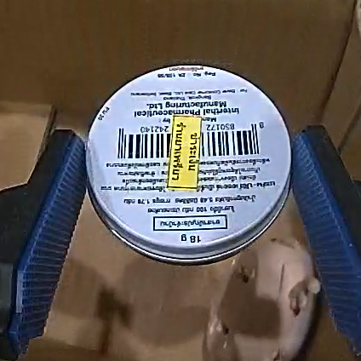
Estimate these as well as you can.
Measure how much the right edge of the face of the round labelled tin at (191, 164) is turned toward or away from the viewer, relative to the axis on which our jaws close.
Toward by 2 deg
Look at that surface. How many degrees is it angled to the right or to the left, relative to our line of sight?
Left by 1 deg
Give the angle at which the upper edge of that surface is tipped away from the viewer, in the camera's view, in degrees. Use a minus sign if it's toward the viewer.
16
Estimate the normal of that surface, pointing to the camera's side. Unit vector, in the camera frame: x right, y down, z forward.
(-0.04, -0.25, -0.97)
